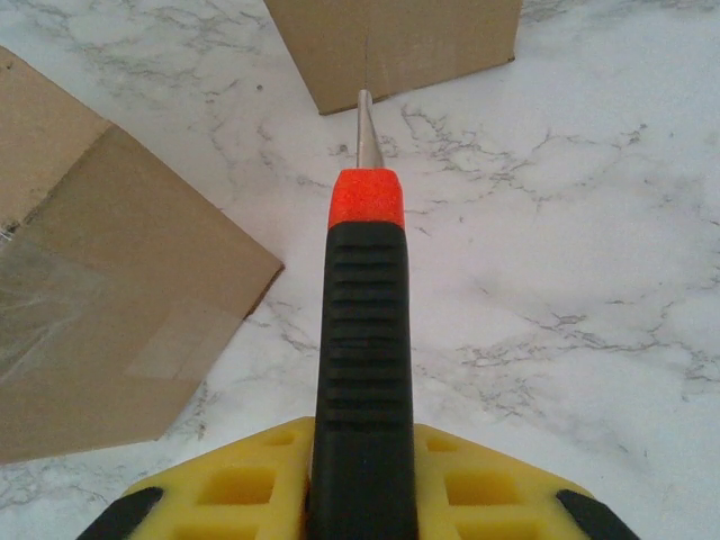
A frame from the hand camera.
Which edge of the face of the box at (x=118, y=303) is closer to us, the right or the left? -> Left
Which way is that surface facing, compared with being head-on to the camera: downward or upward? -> Down
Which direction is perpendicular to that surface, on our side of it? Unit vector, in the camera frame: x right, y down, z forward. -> x=0.84, y=0.48, z=-0.27
